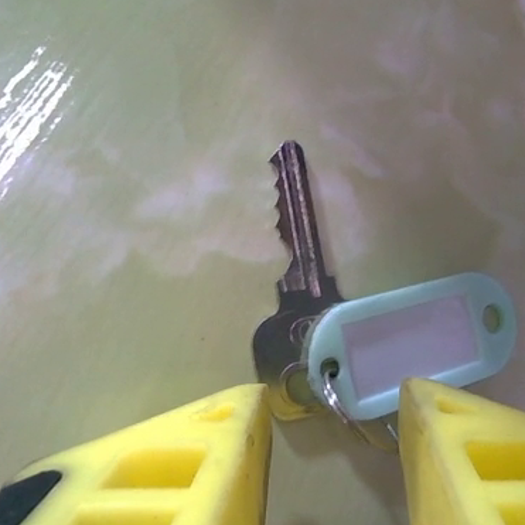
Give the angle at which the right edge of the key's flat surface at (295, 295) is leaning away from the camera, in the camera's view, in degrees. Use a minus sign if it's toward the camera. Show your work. Normal (right, down, forward): [0.24, -0.11, -0.96]
Result: 17
